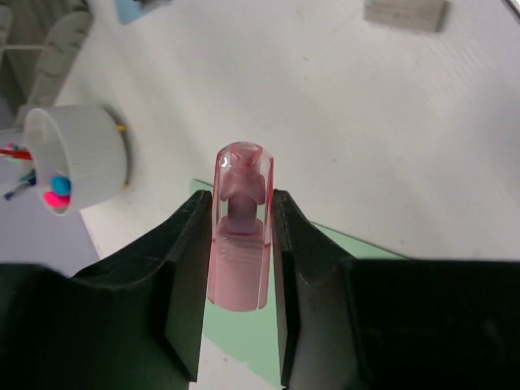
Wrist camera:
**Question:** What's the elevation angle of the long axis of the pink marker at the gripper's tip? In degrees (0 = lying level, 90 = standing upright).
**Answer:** 5°

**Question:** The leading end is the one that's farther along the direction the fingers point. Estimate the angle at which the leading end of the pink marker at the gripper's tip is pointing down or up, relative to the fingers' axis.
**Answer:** 64° up

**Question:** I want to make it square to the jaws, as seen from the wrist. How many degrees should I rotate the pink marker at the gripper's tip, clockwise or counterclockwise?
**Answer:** Turn it 5° counterclockwise

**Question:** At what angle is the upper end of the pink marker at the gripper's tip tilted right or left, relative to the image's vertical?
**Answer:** 4° right

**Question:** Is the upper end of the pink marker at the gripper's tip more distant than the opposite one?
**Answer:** No

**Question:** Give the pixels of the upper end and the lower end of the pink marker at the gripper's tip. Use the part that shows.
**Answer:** (247, 142) and (236, 311)

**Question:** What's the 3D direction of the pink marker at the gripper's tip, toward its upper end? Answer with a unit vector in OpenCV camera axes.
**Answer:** (0.08, -0.86, -0.50)

